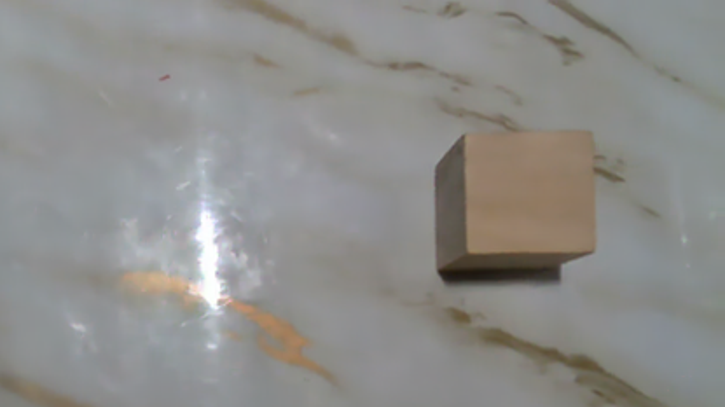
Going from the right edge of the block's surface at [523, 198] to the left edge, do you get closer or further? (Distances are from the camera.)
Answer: Closer
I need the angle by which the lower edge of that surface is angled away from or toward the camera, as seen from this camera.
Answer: Toward the camera by 12 degrees
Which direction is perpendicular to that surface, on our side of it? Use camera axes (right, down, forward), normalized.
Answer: x=0.22, y=-0.19, z=-0.96
